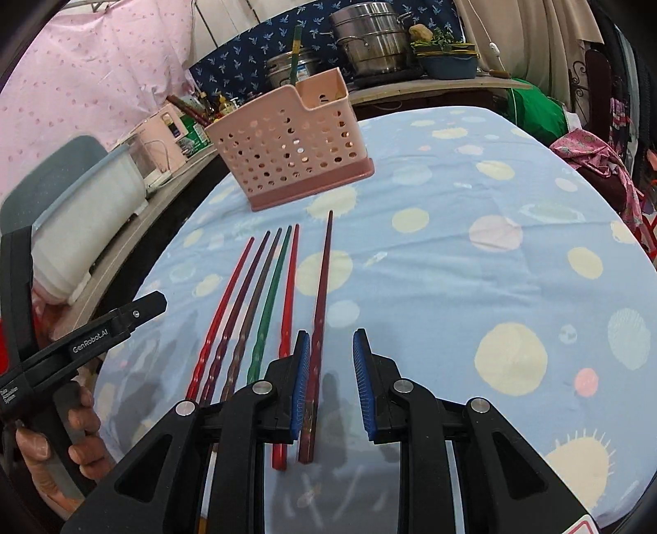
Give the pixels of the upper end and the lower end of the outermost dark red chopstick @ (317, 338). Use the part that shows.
(331, 210) and (305, 464)
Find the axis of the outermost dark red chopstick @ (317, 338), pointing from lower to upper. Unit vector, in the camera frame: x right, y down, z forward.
[0.07, -0.71, 0.70]
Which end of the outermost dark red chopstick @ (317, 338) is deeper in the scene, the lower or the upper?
the upper end
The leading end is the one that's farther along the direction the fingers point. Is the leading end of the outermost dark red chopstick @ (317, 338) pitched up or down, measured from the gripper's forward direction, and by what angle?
up by 33 degrees
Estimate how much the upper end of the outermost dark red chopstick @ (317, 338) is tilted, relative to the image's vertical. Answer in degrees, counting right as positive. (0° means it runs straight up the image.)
6
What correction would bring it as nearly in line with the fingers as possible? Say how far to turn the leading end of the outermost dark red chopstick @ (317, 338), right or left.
turn it left by 4 degrees
